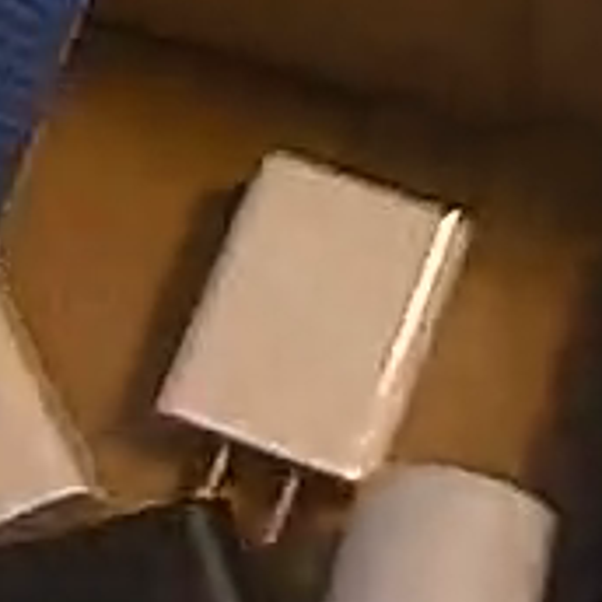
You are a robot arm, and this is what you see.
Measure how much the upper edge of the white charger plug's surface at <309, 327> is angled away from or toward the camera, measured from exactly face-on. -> 11° away from the camera
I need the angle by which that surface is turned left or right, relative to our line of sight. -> 2° left
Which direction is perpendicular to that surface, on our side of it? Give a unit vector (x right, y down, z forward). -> (-0.04, -0.20, -0.98)
